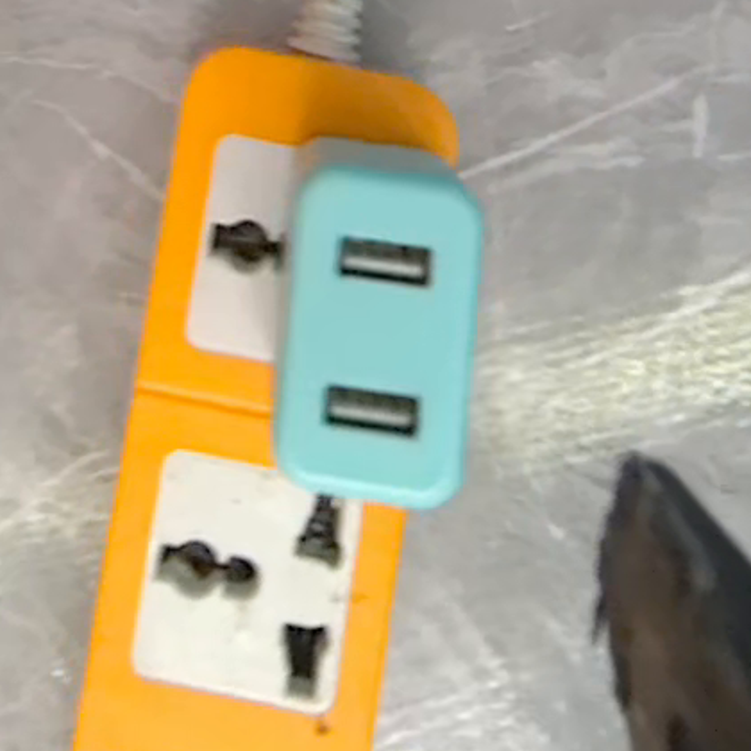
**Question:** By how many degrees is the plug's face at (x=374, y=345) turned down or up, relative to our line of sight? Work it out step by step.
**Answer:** Normal (right, down, forward): (0.16, 0.27, -0.95)
Result: down by 15°

